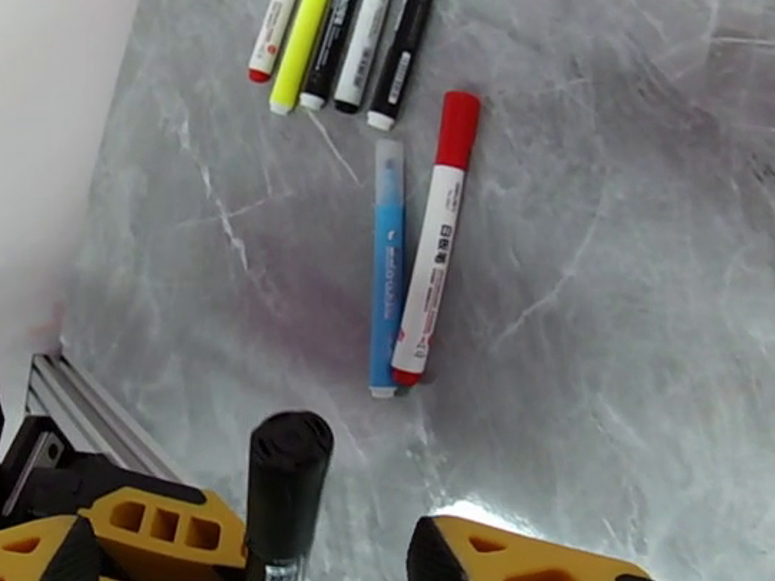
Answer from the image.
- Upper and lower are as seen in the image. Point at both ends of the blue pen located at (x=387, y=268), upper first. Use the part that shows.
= (x=389, y=139) and (x=381, y=397)
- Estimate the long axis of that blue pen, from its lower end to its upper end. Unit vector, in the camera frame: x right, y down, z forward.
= x=0.03, y=-1.00, z=0.09
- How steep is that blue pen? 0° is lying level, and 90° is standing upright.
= 1°
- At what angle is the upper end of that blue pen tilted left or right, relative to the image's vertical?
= 2° right
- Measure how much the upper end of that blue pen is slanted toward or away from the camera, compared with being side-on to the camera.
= 8° away from the camera
